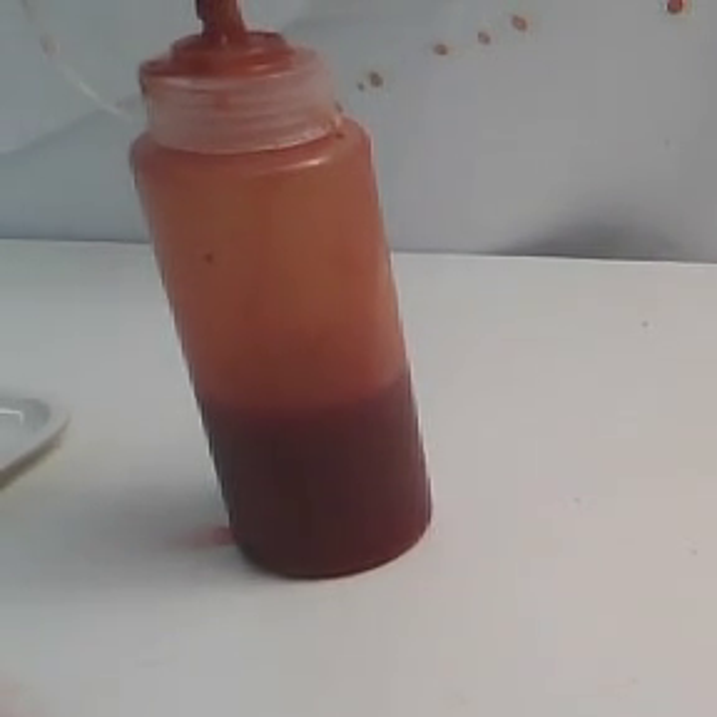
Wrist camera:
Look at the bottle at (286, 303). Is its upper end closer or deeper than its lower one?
closer
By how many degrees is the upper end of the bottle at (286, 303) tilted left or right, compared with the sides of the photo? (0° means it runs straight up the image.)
left by 12 degrees
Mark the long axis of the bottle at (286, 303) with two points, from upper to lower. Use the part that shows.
(221, 0) and (343, 574)
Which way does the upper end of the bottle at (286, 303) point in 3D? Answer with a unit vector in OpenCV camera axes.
(-0.13, -0.91, -0.39)
